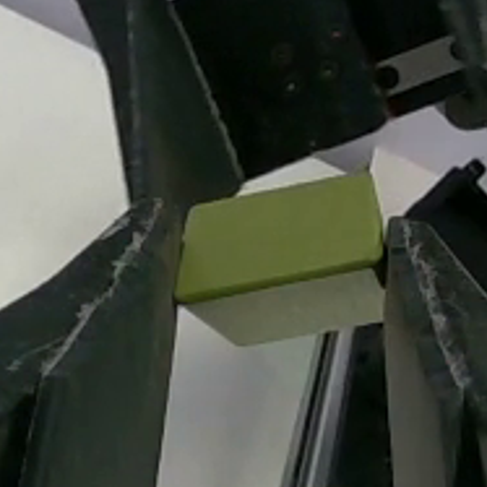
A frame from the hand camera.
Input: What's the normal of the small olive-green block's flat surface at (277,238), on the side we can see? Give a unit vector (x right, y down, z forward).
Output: [-0.21, -0.68, -0.70]
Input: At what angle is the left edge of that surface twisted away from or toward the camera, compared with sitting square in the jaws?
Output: away by 9°
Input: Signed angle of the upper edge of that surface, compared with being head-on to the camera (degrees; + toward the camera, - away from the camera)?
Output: -44
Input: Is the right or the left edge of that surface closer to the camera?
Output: right
